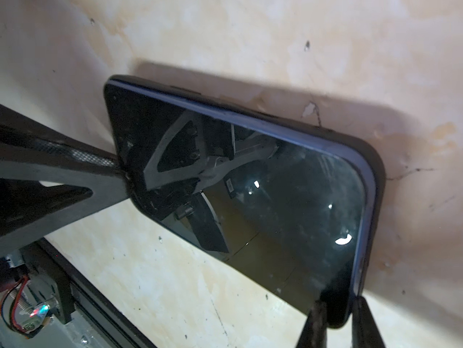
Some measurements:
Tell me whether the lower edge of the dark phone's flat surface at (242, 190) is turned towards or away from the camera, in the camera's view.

Away

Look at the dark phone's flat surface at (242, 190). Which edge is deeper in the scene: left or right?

Left

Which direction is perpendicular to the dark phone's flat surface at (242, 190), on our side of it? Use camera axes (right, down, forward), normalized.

x=-0.74, y=0.31, z=-0.60

